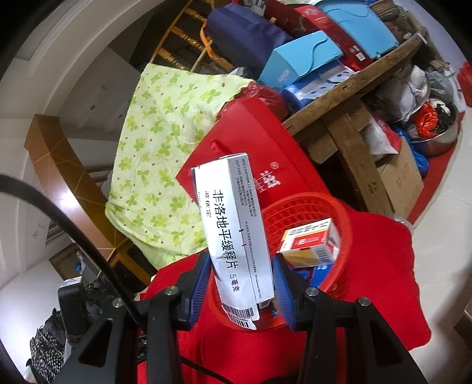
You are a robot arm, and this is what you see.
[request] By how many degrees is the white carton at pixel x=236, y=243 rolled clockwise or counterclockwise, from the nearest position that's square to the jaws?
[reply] 10° counterclockwise.
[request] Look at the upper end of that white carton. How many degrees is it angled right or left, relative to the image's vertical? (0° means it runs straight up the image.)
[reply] 10° left.
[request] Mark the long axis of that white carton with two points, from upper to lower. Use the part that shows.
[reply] x=220, y=156 and x=252, y=329
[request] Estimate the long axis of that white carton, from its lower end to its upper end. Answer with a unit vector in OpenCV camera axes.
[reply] x=-0.17, y=-0.99, z=-0.02
